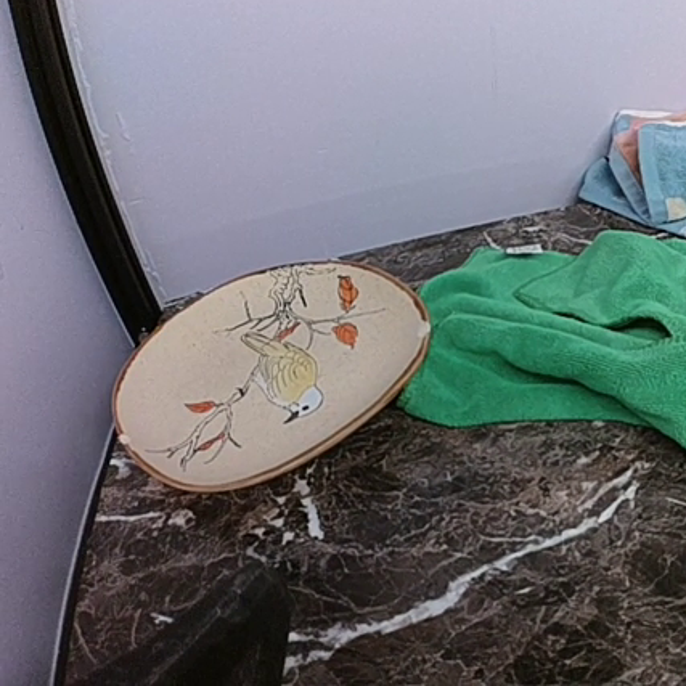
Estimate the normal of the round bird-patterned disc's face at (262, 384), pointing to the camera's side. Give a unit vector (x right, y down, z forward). [-0.26, -0.79, -0.56]
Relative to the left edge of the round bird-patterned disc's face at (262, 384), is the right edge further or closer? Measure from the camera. closer
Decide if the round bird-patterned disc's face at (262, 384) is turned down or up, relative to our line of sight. up
